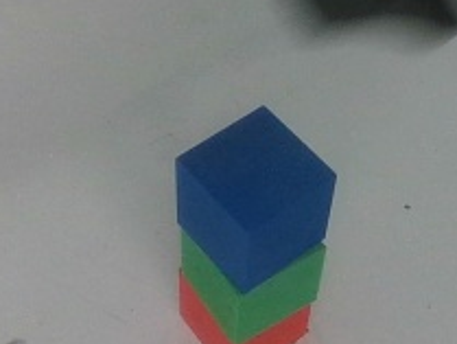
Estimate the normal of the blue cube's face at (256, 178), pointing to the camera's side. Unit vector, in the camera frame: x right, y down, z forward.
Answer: x=0.01, y=-0.50, z=-0.87
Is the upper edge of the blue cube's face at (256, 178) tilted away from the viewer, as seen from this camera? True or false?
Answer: true
